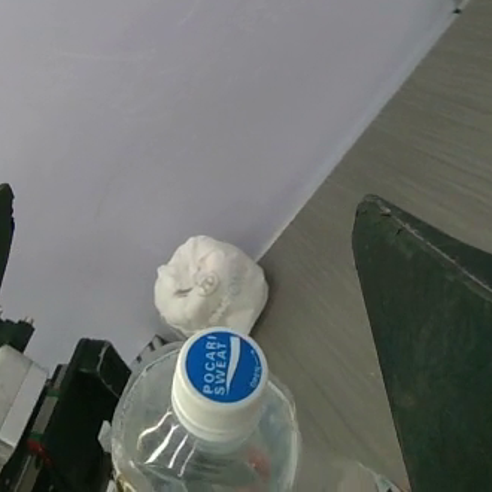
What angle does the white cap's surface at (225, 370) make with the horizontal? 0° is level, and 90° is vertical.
50°.

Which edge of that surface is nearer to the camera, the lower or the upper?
The lower edge.

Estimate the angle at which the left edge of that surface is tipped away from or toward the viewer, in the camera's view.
Toward the viewer by 7°.

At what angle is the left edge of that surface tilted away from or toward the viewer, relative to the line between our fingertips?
Toward the viewer by 3°.

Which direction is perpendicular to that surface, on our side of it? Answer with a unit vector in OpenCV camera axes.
x=0.14, y=-0.51, z=-0.85

